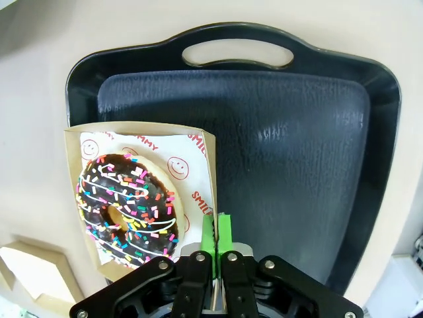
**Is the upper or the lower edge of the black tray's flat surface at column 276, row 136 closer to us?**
Upper

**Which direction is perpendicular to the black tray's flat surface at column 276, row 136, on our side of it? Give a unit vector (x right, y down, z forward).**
(-0.06, 0.31, -0.95)

